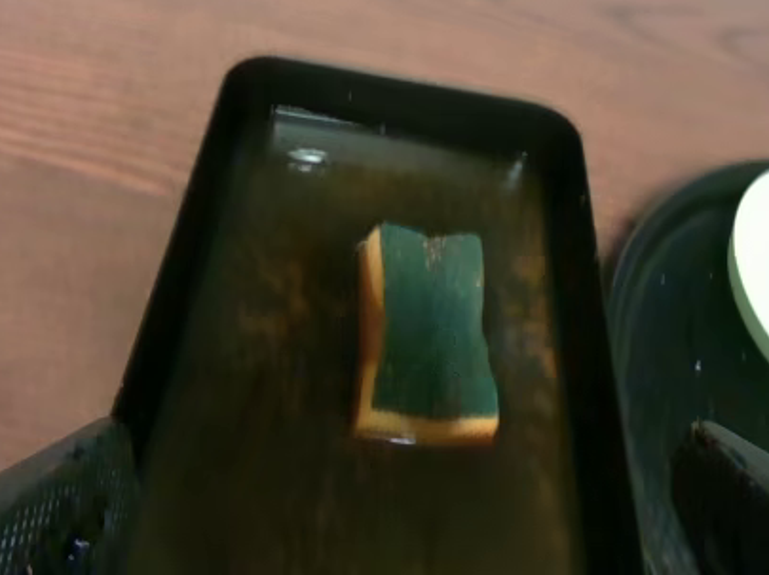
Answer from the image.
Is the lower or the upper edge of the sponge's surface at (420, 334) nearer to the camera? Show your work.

Normal (right, down, forward): (0.16, -0.49, -0.86)
Result: Lower

